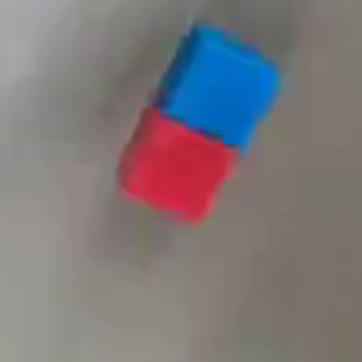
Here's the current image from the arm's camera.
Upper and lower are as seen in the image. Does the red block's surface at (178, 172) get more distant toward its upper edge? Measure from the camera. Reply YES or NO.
NO
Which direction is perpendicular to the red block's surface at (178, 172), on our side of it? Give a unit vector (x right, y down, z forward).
x=0.12, y=0.28, z=-0.95
